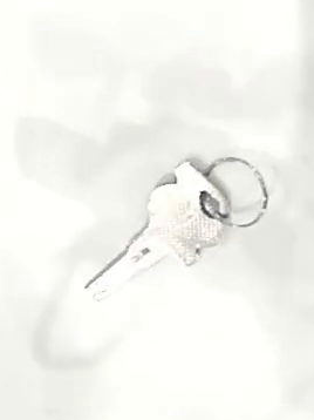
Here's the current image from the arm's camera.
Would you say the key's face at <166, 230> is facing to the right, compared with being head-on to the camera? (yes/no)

no

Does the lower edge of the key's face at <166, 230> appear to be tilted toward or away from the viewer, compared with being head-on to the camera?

away from the viewer

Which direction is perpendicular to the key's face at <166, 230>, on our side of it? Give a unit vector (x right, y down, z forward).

(-0.32, 0.44, -0.84)

